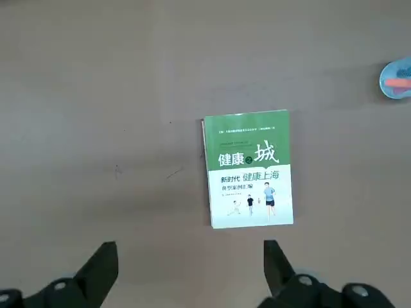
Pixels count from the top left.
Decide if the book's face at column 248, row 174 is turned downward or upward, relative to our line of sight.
down
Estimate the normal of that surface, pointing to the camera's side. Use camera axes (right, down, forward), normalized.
x=0.00, y=0.11, z=-0.99
